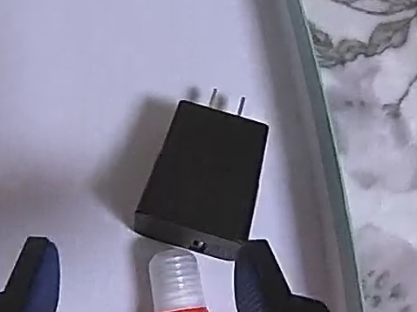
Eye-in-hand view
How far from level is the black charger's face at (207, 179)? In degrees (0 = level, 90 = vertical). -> 5°
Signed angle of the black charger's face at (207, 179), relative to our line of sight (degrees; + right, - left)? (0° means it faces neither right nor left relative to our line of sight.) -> 7
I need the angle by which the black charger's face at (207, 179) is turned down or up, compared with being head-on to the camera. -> up by 23°
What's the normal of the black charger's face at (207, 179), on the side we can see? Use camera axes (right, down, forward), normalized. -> [0.11, -0.43, -0.90]
